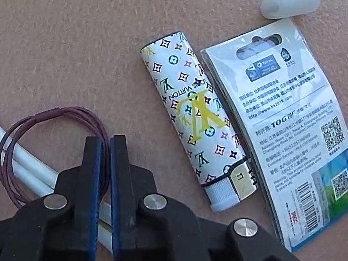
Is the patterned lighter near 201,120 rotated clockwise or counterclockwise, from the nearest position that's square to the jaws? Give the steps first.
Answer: Ends: upper 161,37; lower 237,204
Axis, lower to upper (right, down, forward): [-0.41, -0.91, 0.08]
Fingers: [-0.22, -0.45, 0.87]
Result: counterclockwise
